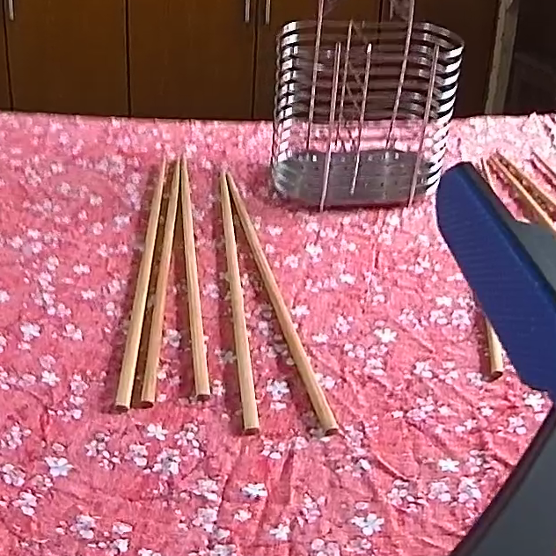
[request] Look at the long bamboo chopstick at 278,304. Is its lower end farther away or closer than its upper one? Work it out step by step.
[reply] Ends: lower 332,434; upper 225,171
Axis, upper to lower (right, down, forward): (0.27, 0.65, -0.72)
Result: closer
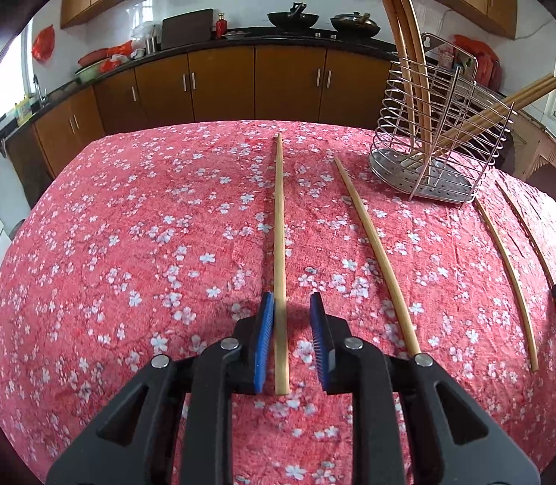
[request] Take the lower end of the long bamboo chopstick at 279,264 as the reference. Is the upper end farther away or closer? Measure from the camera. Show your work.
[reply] Ends: upper 279,133; lower 282,394
Axis, lower to upper (right, down, forward): (0.00, -0.79, 0.61)
Result: farther away
